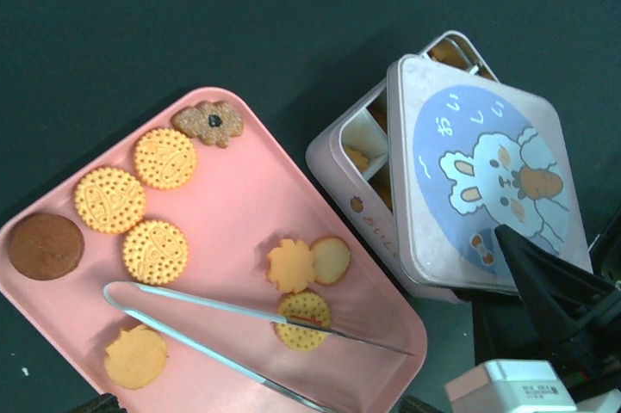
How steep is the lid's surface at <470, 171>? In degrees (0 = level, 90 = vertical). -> 6 degrees
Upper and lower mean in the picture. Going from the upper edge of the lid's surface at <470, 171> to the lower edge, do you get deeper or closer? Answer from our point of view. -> Closer
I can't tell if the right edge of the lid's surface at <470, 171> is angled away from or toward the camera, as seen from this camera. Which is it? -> Away from the camera
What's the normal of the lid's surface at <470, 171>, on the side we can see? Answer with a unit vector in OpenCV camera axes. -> [0.46, -0.24, -0.86]
